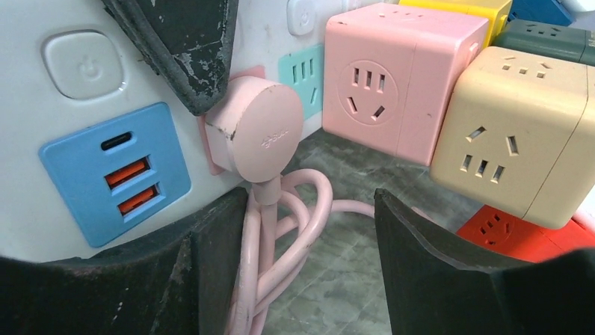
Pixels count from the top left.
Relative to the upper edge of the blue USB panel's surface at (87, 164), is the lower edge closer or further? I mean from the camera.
Further.
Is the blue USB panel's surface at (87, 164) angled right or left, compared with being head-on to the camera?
Right.
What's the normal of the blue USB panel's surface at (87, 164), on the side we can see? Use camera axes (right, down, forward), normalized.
[0.77, 0.33, -0.54]
